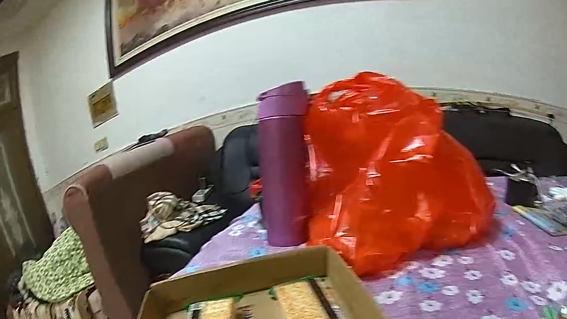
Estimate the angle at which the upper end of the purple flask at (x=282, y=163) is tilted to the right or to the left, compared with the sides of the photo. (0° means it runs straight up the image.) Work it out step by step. Ends: upper (x=282, y=81); lower (x=286, y=247)
Result: To the left by 1 degree
